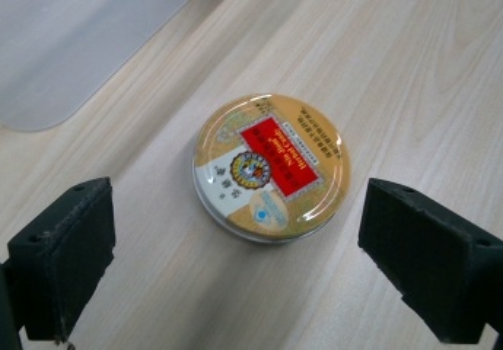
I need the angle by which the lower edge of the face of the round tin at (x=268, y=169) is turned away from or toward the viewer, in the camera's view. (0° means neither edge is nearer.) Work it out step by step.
Normal (right, down, forward): x=0.15, y=-0.39, z=-0.91
Result: 24 degrees toward
